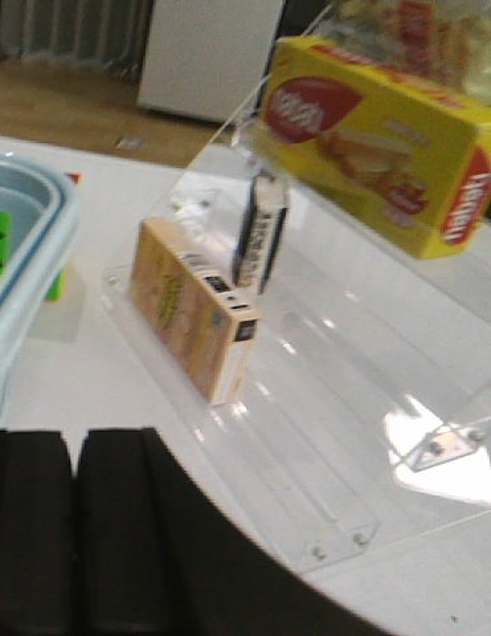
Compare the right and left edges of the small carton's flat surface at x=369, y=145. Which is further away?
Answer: Left.
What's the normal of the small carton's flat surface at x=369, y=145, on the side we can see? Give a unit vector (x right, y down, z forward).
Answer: (-0.81, 0.15, -0.57)
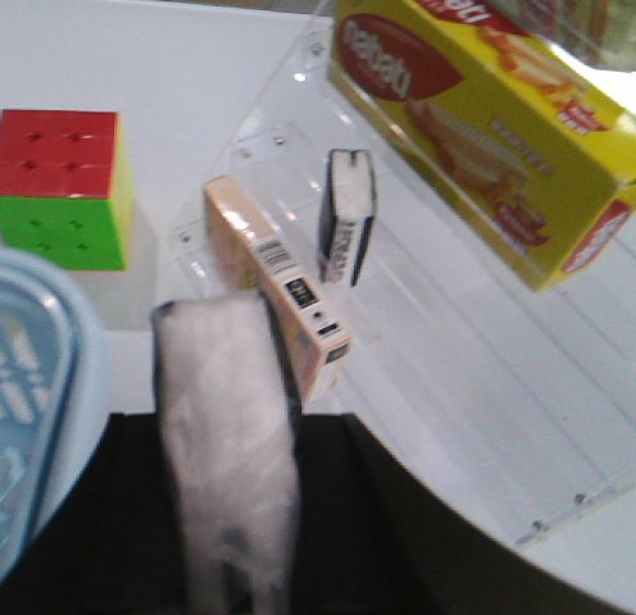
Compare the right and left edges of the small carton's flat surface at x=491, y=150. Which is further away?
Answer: Left.
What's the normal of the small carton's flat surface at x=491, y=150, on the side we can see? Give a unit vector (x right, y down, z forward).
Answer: (-0.82, 0.43, -0.37)
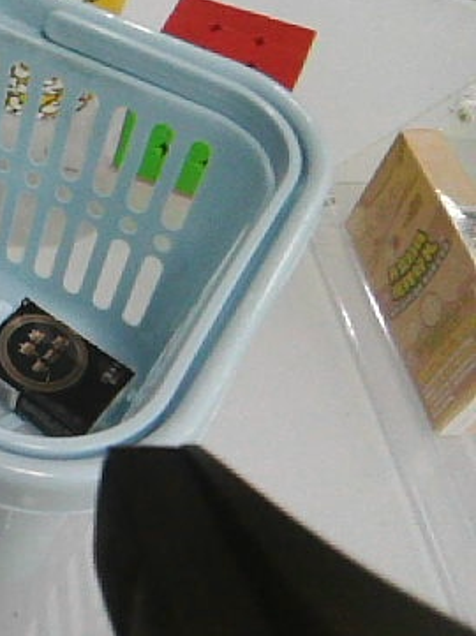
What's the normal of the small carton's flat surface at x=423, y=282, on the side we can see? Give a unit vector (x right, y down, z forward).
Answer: (-0.92, -0.02, -0.40)
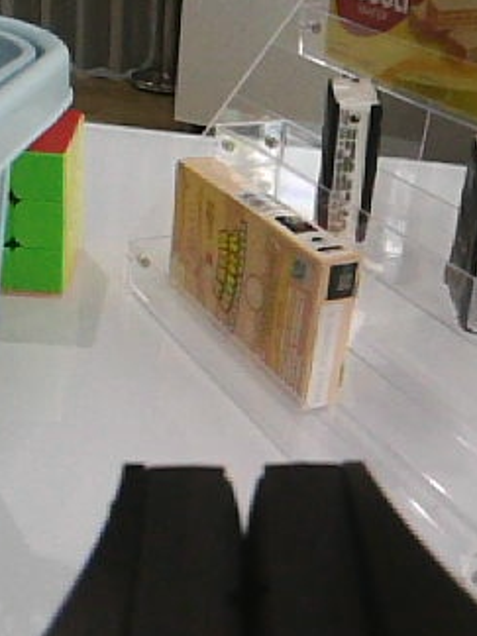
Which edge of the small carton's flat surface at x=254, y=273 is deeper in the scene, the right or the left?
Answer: Left.
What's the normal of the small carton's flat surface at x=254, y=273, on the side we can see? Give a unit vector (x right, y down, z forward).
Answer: (-0.86, 0.13, -0.49)
